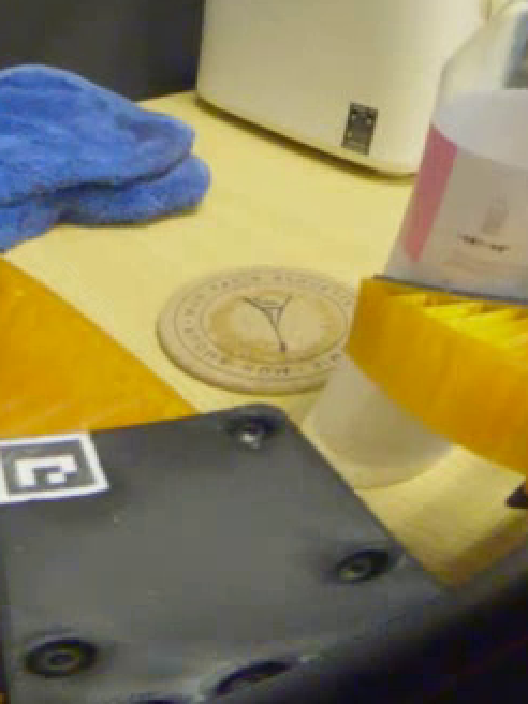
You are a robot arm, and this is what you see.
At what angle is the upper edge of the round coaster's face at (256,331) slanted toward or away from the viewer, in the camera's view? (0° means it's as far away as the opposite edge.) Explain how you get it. Normal (right, down, forward): (0.15, -0.74, -0.65)
Result: 51 deg away from the viewer
